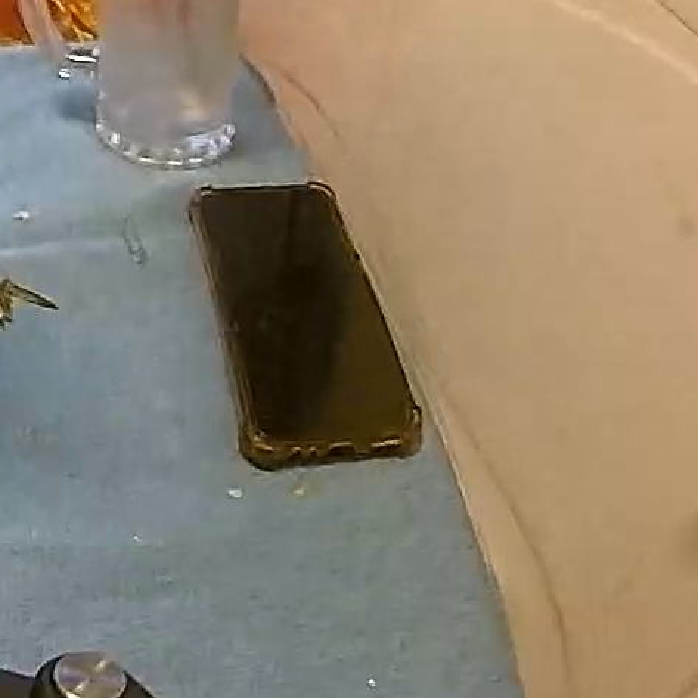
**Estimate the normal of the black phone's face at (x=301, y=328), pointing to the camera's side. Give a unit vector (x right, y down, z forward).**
[0.25, -0.70, -0.67]

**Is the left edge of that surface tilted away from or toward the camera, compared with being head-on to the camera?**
toward

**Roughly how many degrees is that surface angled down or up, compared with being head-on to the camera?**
47° up

